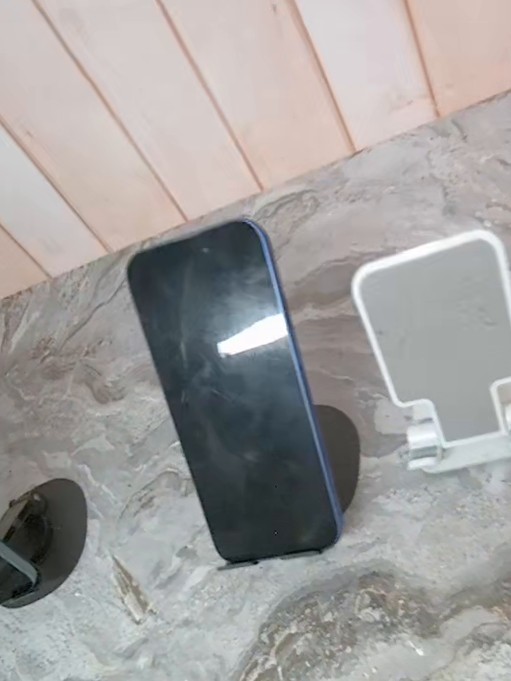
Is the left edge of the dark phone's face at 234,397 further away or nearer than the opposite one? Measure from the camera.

further away

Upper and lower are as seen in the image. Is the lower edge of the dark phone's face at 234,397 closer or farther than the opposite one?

farther

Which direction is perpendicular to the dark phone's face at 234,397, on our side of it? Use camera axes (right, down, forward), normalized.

[-0.39, 0.14, -0.91]

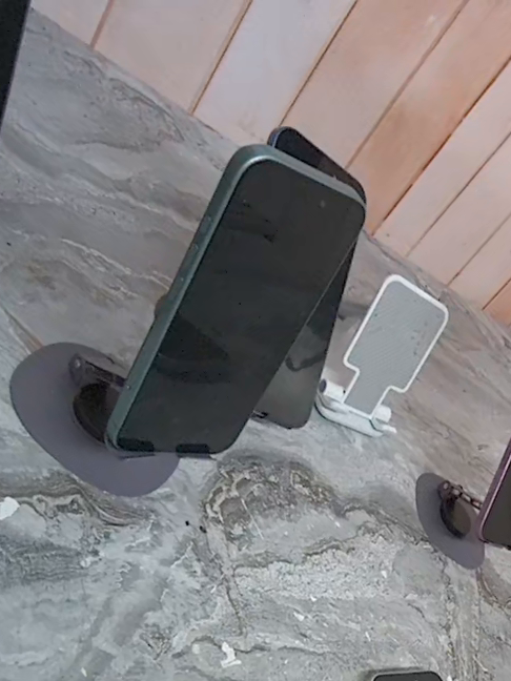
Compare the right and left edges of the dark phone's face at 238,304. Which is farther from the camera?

right

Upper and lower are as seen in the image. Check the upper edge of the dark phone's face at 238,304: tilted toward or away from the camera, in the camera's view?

toward

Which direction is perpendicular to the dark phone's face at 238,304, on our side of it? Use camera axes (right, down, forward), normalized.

[0.46, 0.65, -0.60]

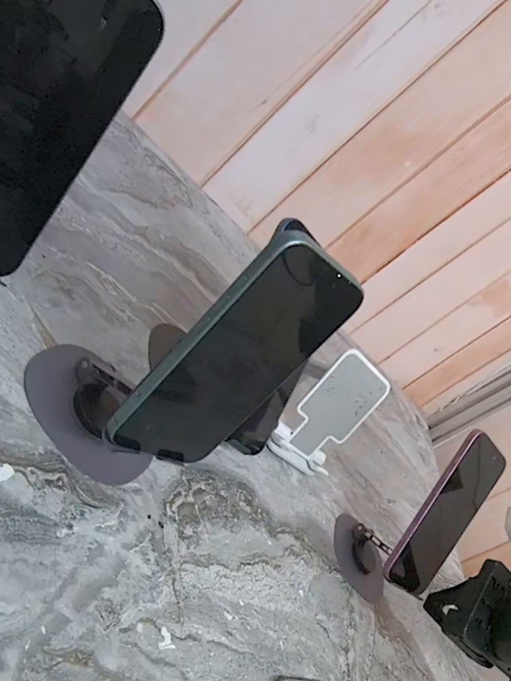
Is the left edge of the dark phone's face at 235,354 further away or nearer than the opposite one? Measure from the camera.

nearer

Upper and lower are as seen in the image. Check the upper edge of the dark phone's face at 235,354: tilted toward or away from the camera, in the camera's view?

toward

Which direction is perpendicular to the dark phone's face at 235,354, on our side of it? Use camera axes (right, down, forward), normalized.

[0.37, 0.71, -0.59]

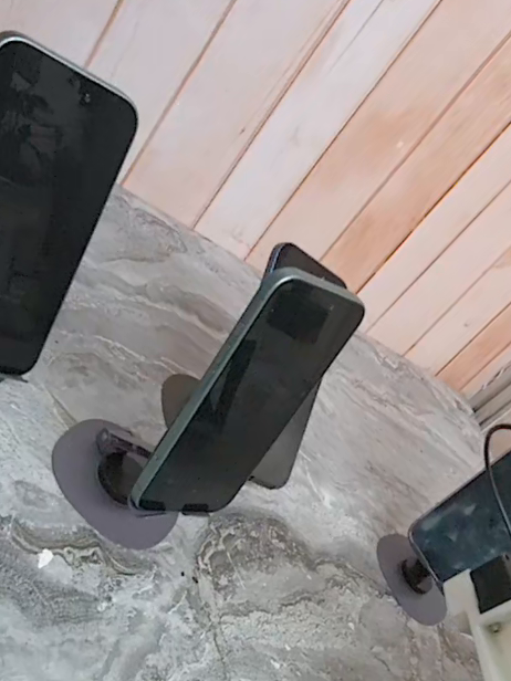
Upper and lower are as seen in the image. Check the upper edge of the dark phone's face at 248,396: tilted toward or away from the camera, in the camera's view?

toward

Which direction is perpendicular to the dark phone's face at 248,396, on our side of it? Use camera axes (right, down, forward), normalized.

[0.48, 0.63, -0.61]

